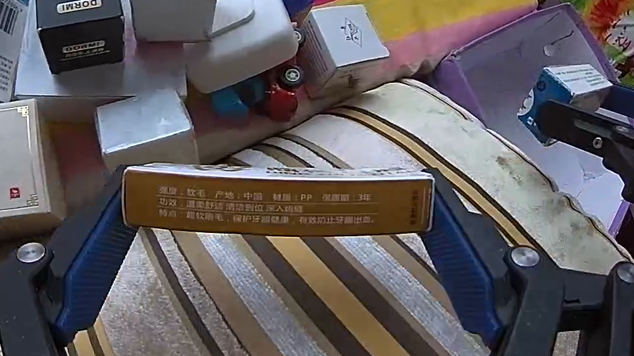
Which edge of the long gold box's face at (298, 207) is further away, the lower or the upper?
Lower
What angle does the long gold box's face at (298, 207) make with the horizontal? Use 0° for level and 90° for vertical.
28°
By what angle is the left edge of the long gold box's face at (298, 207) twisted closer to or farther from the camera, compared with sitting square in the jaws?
Closer by 2°
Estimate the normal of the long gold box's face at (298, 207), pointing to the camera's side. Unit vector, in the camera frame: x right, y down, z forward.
x=0.14, y=0.17, z=-0.98
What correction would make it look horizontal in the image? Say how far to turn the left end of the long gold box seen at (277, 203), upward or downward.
Turn it down by 1°
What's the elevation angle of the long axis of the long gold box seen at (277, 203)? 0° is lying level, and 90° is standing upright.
14°
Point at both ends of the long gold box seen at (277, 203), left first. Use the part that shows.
(121, 194) and (434, 198)
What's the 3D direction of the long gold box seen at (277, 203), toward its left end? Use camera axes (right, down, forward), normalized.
x=-0.99, y=0.00, z=-0.14
